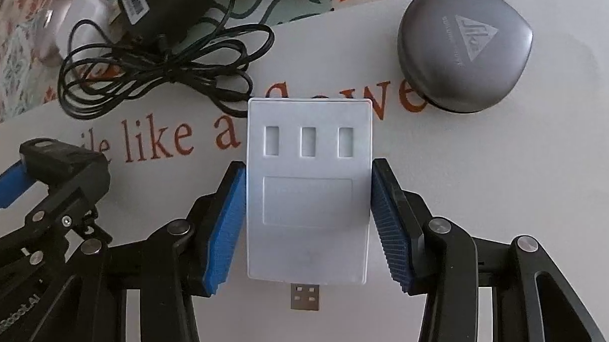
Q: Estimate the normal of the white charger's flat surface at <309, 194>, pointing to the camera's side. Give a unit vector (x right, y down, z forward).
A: (-0.09, 0.08, -0.99)
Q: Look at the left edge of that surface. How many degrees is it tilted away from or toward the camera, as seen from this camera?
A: 4° away from the camera.
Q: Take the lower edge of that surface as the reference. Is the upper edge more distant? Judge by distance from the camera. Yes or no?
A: No.
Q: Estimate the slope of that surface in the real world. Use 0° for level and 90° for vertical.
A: 8°.
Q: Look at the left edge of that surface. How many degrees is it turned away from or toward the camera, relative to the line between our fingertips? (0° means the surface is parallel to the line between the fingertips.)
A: 5° away from the camera.
